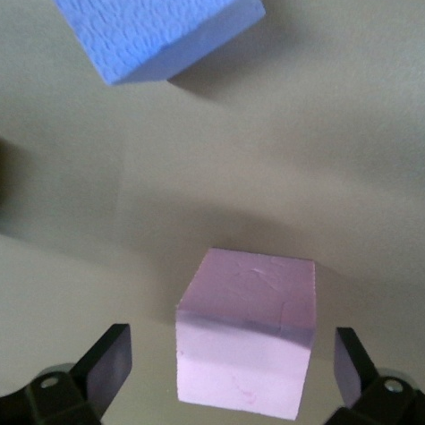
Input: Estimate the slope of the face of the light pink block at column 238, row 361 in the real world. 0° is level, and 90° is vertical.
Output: 0°
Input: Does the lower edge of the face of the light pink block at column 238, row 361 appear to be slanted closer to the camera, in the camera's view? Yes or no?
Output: No
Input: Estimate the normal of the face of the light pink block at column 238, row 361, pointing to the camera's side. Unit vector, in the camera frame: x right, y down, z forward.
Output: [-0.24, 0.37, -0.90]
